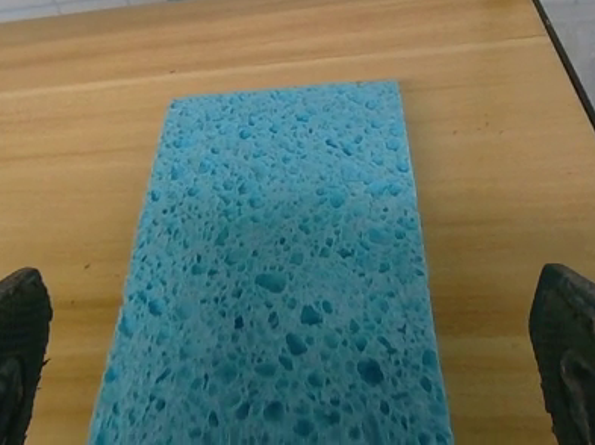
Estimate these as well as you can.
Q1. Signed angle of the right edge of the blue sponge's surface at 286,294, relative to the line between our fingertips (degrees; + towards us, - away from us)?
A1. 8

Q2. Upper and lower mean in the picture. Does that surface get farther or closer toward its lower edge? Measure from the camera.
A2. Closer.

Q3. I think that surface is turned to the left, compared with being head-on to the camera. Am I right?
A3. Yes.

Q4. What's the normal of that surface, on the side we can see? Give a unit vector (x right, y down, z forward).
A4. (-0.14, -0.55, -0.82)

